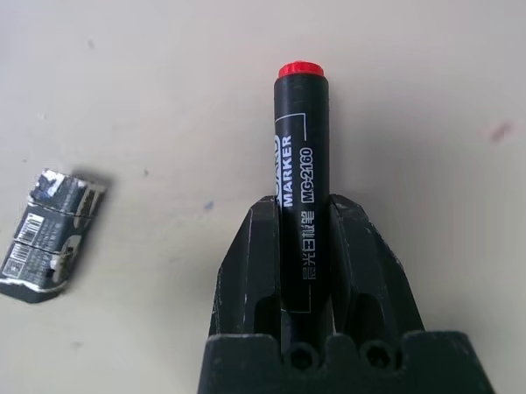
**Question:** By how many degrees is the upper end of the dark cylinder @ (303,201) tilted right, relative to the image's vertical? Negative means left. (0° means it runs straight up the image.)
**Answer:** -1

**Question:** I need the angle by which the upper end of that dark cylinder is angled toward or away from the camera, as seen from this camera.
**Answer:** Away by 3°

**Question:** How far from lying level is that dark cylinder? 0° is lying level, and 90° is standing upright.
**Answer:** 4°

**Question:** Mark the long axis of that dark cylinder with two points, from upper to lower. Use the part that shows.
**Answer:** (300,61) and (305,345)

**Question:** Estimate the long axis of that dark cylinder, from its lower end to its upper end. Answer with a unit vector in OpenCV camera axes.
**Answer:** x=-0.01, y=-1.00, z=0.07

